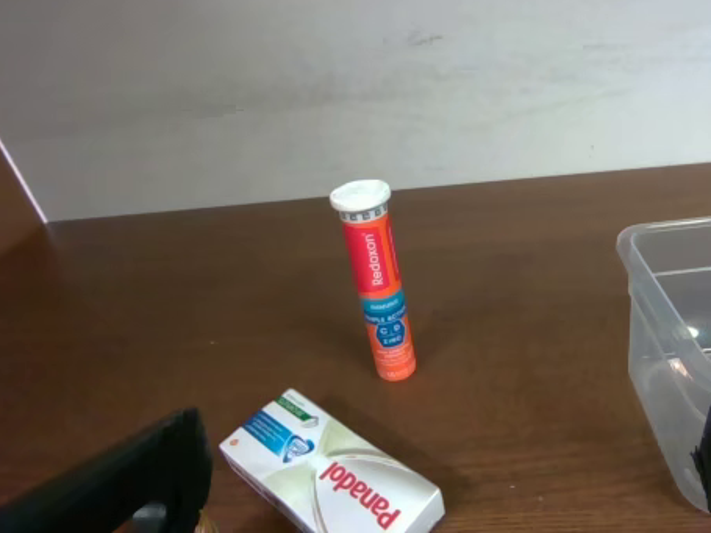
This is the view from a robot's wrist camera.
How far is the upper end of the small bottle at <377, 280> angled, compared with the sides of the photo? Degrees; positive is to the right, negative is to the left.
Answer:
-12
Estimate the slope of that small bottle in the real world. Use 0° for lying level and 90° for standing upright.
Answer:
86°
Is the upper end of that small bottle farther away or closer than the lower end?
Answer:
Closer
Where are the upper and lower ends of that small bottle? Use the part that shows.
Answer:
<356, 181> and <399, 380>
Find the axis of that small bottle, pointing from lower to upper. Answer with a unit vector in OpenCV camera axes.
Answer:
[-0.19, -0.81, -0.56]
